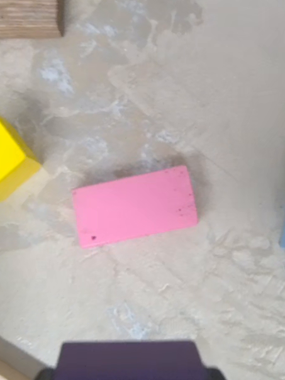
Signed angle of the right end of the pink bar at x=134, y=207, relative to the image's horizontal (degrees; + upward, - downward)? 13
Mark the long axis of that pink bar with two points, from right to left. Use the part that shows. x=193, y=194 and x=75, y=221
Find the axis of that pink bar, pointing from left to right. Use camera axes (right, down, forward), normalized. [0.98, -0.21, 0.01]
